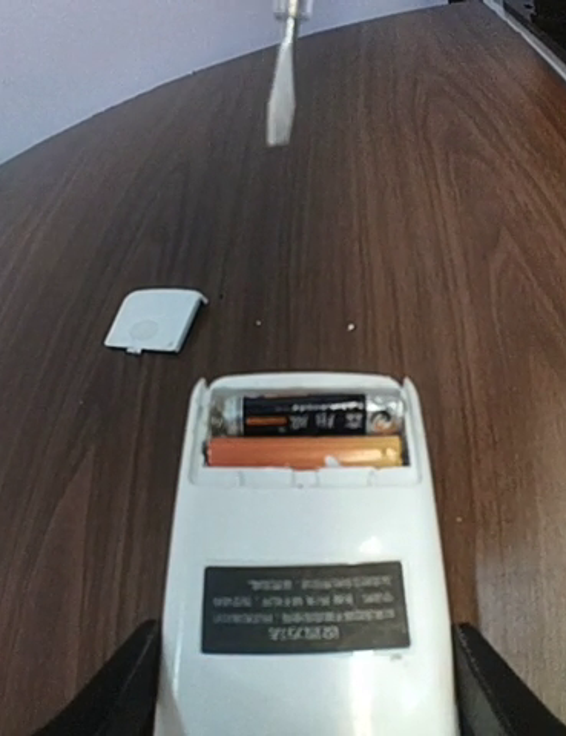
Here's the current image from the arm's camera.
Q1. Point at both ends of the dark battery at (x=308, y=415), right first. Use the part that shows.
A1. (x=404, y=413) and (x=212, y=417)

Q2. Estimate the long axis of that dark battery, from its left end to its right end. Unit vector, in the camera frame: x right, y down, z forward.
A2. (1.00, -0.02, -0.05)

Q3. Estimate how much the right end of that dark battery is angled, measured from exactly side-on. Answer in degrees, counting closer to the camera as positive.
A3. 0

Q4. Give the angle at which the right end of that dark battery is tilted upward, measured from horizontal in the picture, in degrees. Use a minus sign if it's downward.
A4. 1

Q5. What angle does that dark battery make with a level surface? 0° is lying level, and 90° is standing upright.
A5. 17°

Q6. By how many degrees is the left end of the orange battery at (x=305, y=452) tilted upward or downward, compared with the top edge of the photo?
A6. 1° downward

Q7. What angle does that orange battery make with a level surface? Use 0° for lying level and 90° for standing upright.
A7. 19°

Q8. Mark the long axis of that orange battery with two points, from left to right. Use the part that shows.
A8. (x=207, y=454) and (x=402, y=450)

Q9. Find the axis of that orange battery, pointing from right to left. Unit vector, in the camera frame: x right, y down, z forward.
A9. (-1.00, 0.02, 0.01)

